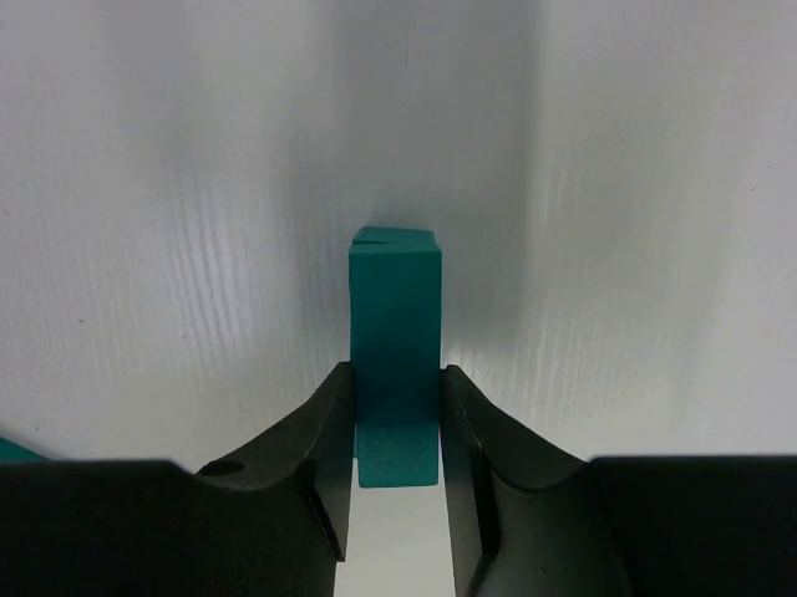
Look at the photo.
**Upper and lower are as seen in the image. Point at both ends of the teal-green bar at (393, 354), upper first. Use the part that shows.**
(392, 228) and (394, 486)

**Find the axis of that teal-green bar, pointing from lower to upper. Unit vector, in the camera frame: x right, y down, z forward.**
(-0.01, -0.97, -0.26)

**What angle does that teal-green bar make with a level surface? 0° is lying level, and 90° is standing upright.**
2 deg

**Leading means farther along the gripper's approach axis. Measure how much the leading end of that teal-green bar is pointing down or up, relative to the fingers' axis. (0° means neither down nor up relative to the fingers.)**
up by 57 deg

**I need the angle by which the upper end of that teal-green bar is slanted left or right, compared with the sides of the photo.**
left by 1 deg

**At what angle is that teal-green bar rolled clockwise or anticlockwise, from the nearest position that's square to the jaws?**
0 deg

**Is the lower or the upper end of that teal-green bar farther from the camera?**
lower

